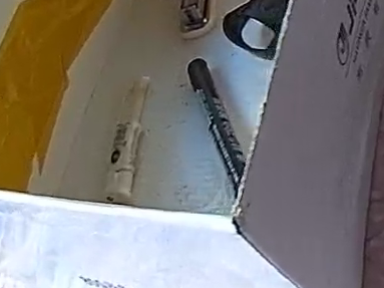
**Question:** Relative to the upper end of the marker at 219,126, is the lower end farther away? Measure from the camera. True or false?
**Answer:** False

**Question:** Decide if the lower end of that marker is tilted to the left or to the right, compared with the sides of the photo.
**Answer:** To the right

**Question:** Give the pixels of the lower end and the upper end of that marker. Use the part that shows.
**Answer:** 248,193 and 195,58

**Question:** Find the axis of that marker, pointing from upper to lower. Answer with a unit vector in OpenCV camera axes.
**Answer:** (0.26, 0.68, -0.69)

